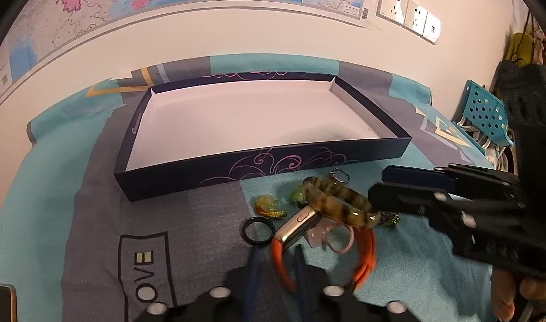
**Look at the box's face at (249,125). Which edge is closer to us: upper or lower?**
Lower

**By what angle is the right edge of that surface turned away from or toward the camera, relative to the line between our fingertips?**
Away by 6°

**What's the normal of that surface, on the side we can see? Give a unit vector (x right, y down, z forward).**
x=0.11, y=-0.74, z=-0.67

